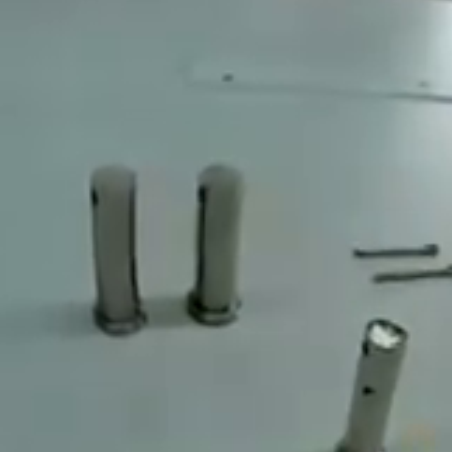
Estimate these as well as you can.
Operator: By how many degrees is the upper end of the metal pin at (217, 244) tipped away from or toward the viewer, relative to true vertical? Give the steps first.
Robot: Ends: upper (224, 166); lower (215, 323)
Axis, lower to upper (right, down, forward): [0.07, -0.85, -0.52]
Up: [0.08, -0.84, -0.54]
Result: 1° away from the viewer
